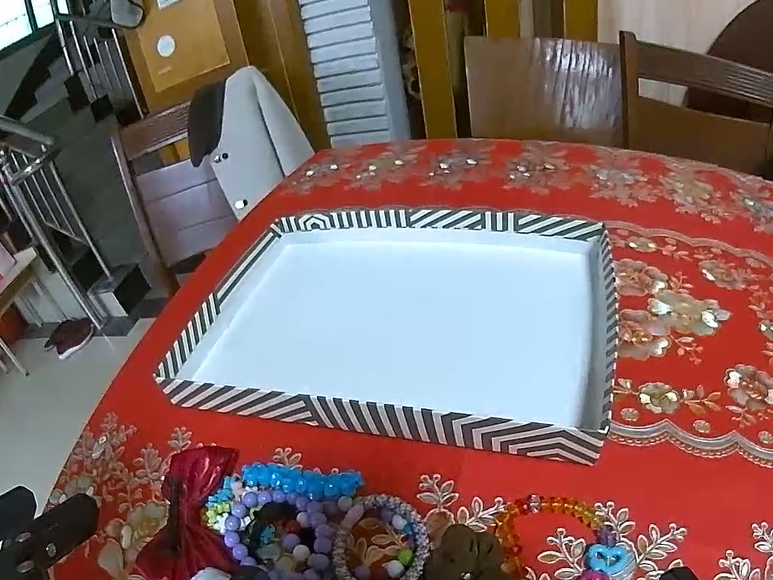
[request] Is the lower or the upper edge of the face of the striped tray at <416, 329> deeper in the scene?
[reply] Upper.
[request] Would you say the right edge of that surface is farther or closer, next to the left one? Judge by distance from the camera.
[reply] Closer.
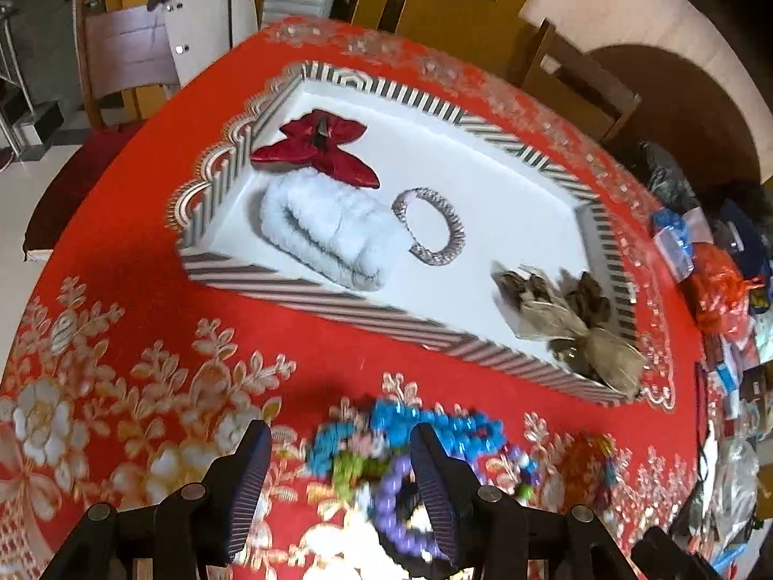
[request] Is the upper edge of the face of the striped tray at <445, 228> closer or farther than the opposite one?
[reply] Farther.
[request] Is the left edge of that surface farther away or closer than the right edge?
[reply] Closer.
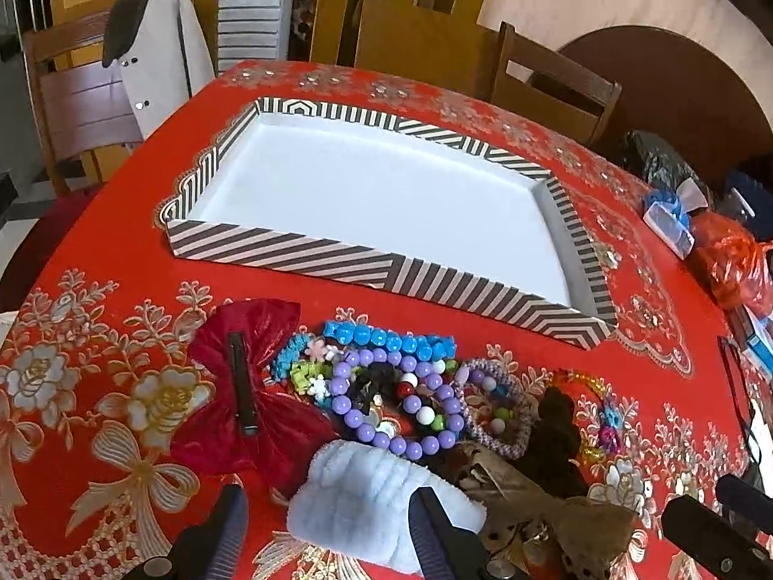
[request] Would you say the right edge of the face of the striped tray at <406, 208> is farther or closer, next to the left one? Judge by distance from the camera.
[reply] Farther.
